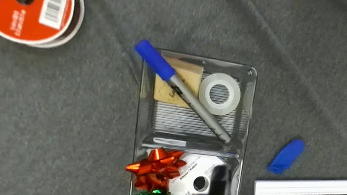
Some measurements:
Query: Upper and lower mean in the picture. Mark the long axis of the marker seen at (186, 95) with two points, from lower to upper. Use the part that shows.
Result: (228, 142) and (138, 42)
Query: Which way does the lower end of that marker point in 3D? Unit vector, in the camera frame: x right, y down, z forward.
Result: x=0.62, y=0.68, z=0.39
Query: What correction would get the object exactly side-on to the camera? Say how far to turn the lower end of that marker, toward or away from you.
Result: Turn it 25 deg toward me
